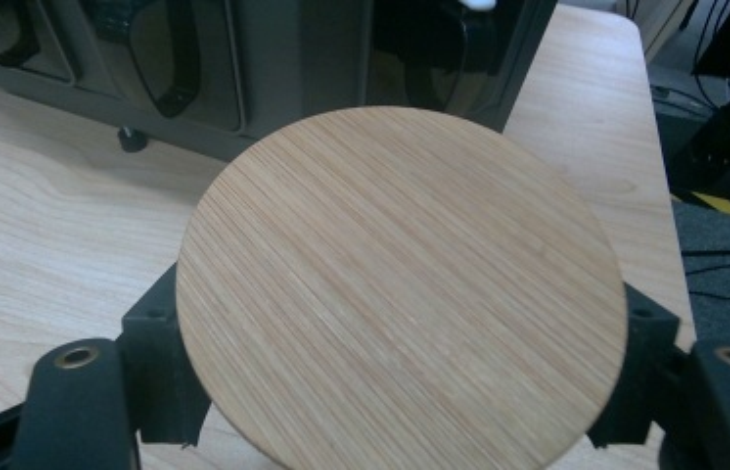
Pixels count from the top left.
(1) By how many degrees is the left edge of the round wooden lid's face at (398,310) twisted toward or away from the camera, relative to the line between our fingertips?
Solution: Away from the camera by 2 degrees.
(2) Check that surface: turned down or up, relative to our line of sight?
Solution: Up.
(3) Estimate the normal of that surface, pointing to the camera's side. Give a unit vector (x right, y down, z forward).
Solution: [0.03, -0.49, -0.87]
